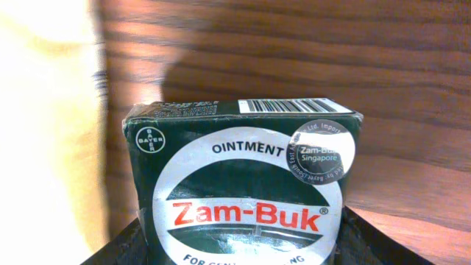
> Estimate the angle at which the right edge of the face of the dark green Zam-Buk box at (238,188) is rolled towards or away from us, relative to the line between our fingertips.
0°
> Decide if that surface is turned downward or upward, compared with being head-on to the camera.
downward
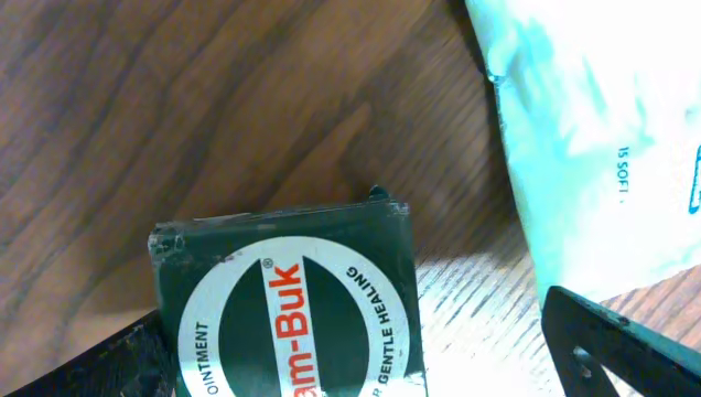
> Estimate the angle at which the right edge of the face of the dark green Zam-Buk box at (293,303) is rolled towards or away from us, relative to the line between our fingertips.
away from us by 5°
